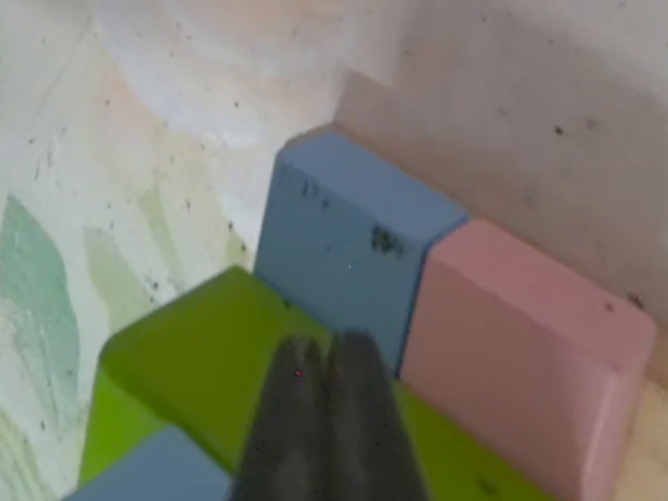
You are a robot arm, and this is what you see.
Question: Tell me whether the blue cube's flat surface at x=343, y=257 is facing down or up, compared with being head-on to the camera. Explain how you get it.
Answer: Normal (right, down, forward): x=-0.57, y=0.32, z=-0.76
Result: down

